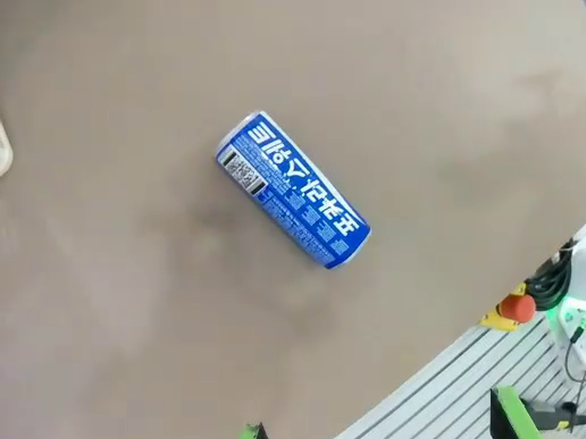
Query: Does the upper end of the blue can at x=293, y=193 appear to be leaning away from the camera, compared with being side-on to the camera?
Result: nope
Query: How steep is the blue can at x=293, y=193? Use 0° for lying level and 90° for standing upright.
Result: 1 degree
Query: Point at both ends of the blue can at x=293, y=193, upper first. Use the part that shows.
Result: x=234, y=128 and x=351, y=258
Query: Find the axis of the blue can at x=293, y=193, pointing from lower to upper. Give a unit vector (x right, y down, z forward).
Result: [-0.66, -0.72, -0.19]
